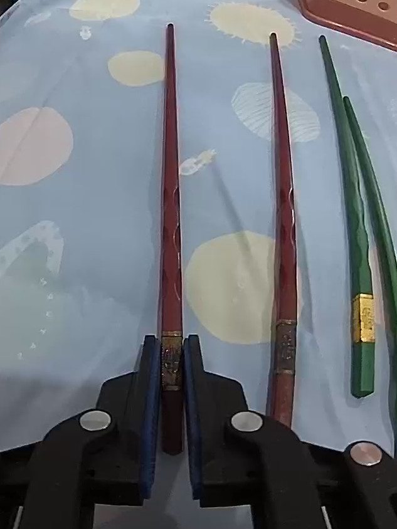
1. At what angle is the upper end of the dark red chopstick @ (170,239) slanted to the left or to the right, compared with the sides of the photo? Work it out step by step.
Ends: upper (170,24); lower (171,454)
Result: 0°
